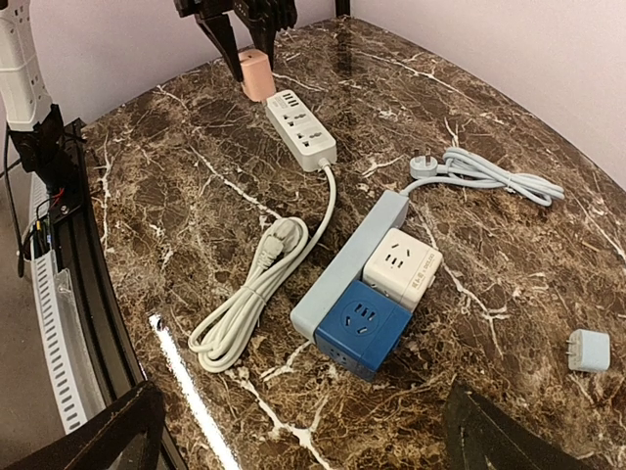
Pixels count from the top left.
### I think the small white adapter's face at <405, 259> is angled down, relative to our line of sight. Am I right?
Nope.

